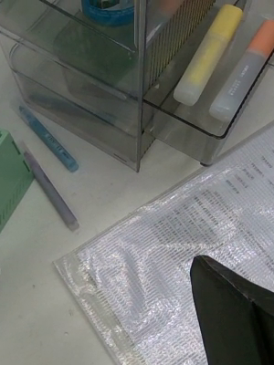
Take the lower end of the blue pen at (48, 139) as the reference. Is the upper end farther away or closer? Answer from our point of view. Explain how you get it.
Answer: Ends: upper (19, 107); lower (76, 169)
Axis, lower to upper (right, down, forward): (-0.66, -0.67, 0.34)
Result: farther away
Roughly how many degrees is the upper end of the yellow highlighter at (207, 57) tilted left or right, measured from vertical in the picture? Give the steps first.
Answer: Ends: upper (236, 6); lower (181, 102)
Result: 30 degrees right
